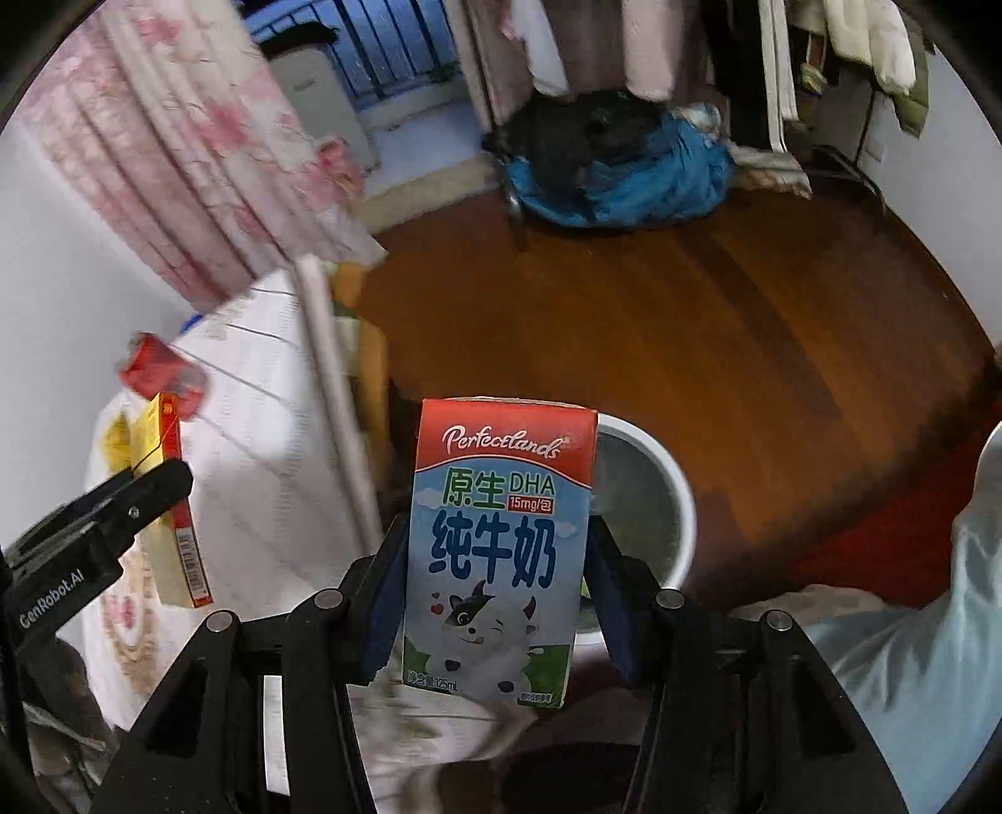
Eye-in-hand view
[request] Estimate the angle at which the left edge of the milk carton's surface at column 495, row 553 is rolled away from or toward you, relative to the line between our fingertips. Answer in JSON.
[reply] {"direction": "away", "degrees": 8}
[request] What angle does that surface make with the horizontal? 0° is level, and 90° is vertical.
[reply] 13 deg
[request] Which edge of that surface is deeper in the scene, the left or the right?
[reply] the left edge
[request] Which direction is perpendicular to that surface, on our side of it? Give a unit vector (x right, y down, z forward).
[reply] [-0.14, -0.25, -0.96]
